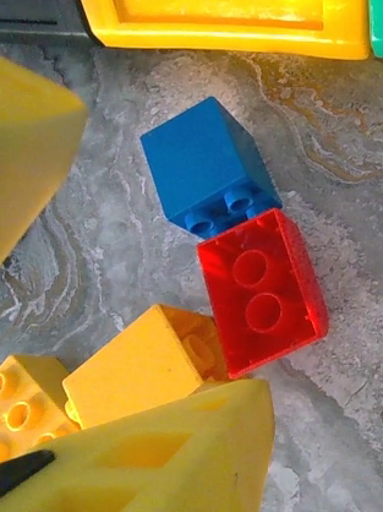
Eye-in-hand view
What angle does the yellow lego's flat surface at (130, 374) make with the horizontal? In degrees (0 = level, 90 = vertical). 1 deg.
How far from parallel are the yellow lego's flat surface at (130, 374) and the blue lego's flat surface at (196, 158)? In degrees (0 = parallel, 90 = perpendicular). 1 deg.
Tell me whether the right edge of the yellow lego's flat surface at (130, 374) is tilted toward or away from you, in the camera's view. Toward me.
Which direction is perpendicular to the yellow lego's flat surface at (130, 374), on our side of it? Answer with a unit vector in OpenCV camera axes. (-0.53, -0.28, -0.80)
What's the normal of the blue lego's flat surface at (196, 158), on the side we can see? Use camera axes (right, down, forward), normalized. (-0.54, -0.26, -0.80)
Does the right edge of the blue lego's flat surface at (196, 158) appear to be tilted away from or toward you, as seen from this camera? Toward me.
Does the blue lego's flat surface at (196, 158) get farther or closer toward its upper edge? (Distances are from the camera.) Farther.
